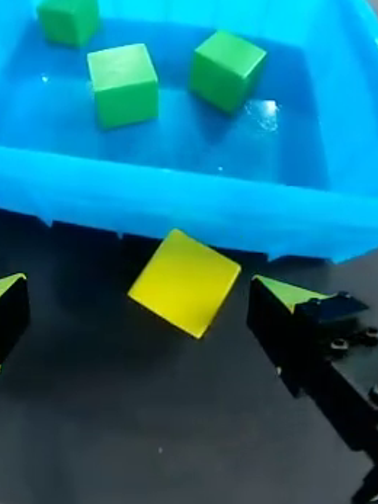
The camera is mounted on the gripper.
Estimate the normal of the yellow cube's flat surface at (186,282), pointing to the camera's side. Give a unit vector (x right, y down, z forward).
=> (0.13, -0.20, -0.97)
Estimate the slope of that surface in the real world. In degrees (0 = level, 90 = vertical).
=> 0°
